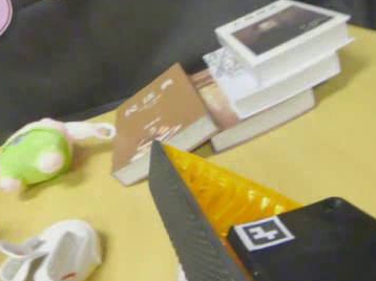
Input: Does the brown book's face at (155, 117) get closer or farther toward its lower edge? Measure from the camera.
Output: closer
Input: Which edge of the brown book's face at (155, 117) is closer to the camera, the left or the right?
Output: right
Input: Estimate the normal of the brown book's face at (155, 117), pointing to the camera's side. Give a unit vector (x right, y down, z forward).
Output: (-0.58, -0.64, -0.50)
